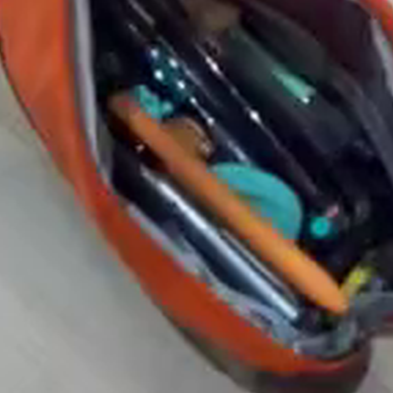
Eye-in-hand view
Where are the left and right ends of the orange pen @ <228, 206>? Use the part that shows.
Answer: <111, 97> and <343, 313>
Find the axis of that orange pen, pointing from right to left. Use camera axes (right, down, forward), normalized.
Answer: [-0.67, -0.62, 0.41]
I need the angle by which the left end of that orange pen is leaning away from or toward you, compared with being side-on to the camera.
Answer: away by 23°
